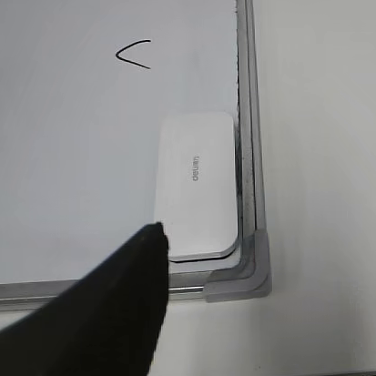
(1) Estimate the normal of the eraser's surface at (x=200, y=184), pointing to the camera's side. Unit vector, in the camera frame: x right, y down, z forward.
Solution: (-0.21, -0.54, -0.82)
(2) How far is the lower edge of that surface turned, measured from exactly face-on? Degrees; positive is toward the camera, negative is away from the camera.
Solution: 33
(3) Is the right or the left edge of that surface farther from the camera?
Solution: The left edge
